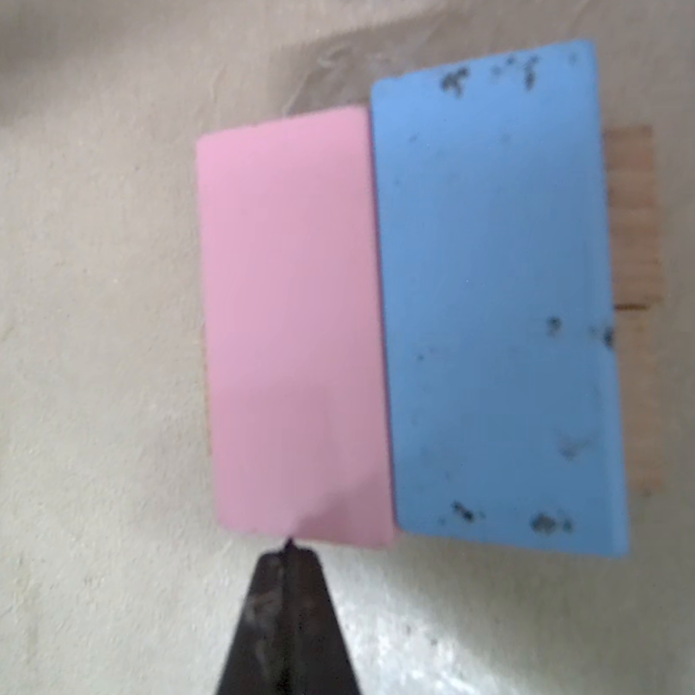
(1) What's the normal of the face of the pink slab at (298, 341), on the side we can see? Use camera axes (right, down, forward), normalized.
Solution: x=-0.30, y=0.13, z=-0.94
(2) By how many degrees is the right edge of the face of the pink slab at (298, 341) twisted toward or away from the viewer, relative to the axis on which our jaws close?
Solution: toward by 24 degrees
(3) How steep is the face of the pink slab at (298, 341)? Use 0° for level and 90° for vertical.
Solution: 0 degrees
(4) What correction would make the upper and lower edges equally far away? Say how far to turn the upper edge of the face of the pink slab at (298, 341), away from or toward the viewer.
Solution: turn it away from the viewer by 8 degrees
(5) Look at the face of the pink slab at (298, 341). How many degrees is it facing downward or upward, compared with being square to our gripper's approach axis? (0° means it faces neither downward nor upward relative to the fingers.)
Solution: up by 26 degrees
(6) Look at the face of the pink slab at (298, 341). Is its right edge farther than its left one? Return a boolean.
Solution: false
